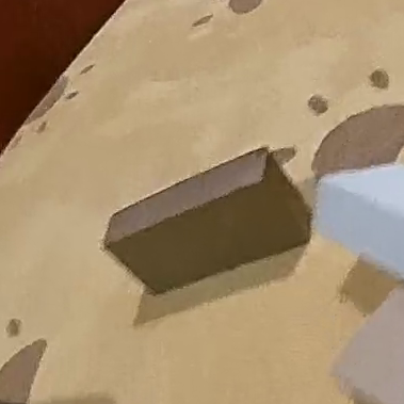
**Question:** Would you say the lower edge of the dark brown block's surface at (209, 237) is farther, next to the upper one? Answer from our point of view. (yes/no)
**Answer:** Yes.

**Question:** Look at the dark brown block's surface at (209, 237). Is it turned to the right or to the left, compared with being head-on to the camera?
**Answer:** To the left.

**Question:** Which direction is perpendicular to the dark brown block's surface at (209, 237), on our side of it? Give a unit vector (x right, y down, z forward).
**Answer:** (-0.18, 0.67, -0.72)

